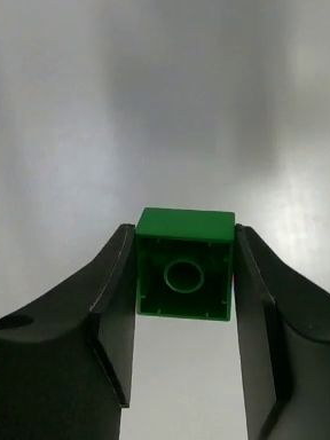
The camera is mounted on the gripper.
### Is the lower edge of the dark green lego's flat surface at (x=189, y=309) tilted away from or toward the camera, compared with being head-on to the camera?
away from the camera

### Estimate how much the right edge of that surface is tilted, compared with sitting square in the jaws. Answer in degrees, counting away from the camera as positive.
0

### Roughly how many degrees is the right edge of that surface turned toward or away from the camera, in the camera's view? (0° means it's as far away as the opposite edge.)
0 degrees

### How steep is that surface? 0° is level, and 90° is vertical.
7 degrees

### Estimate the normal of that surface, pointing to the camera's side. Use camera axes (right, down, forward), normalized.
x=-0.06, y=0.31, z=-0.95

